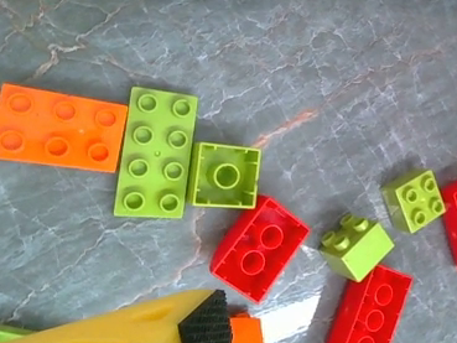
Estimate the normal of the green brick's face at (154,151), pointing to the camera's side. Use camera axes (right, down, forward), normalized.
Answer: x=0.26, y=0.02, z=-0.97
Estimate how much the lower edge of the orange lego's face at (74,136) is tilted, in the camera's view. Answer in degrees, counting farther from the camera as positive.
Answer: -4
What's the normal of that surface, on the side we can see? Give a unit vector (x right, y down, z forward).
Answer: x=0.26, y=0.00, z=-0.97
